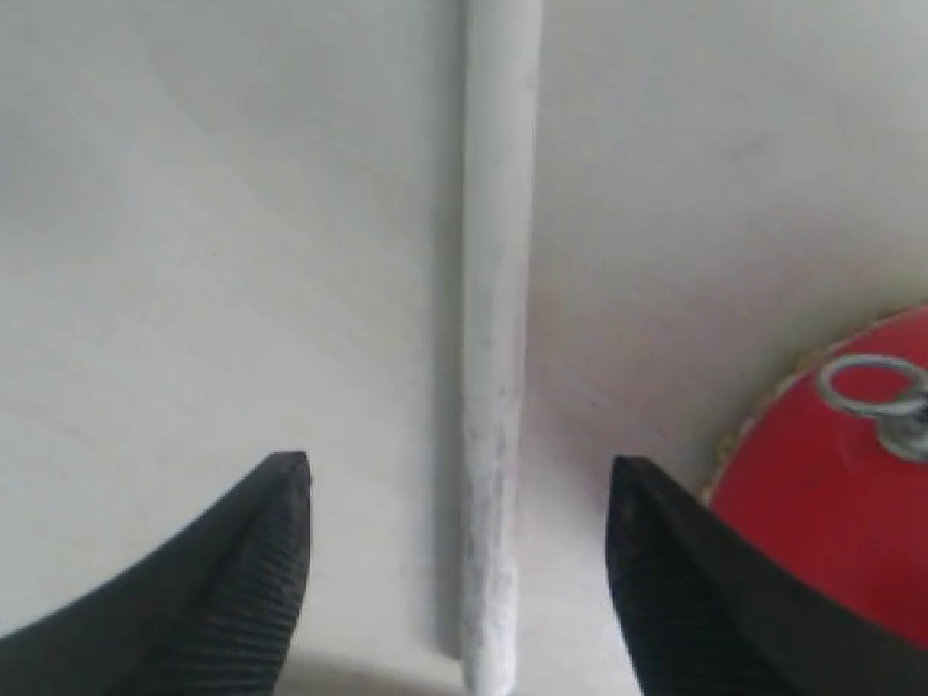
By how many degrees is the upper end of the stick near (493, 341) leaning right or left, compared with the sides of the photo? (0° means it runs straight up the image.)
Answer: Right by 2 degrees.
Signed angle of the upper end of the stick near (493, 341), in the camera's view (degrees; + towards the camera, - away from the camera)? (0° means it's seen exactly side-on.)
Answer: 20
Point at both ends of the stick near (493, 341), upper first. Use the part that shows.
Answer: (503, 0) and (483, 695)
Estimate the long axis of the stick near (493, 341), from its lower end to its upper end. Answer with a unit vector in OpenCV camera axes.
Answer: x=0.02, y=-0.96, z=-0.29
